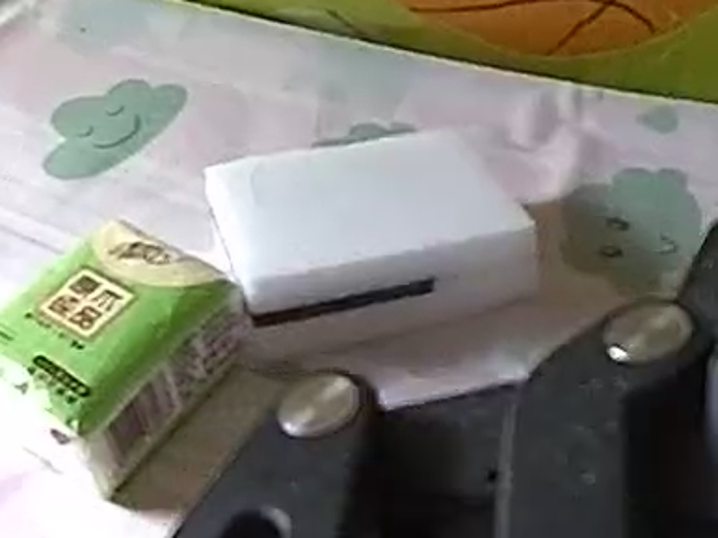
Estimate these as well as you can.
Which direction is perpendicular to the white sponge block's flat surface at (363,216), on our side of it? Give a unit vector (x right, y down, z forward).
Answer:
[-0.07, -0.79, -0.61]
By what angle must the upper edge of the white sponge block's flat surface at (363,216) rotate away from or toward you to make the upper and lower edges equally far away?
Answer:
turn it toward me by 55°
